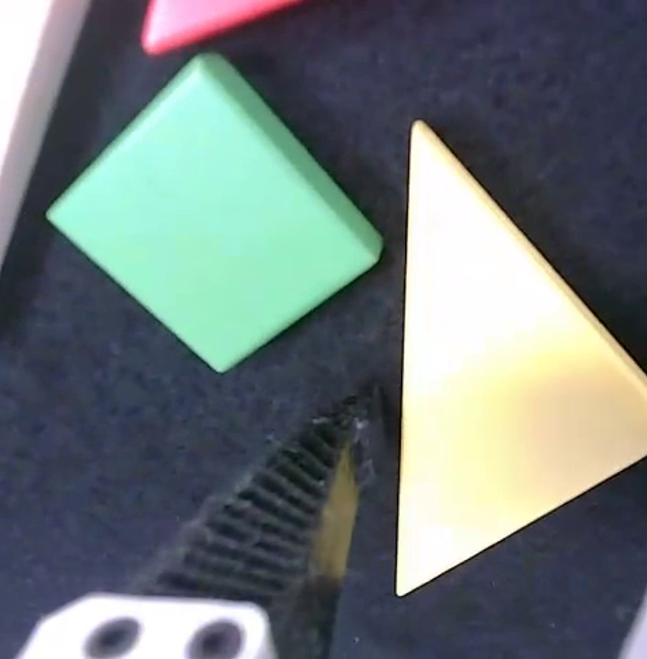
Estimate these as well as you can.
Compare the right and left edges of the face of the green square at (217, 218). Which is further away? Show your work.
Normal (right, down, forward): [-0.19, 0.50, -0.84]
Result: The left edge
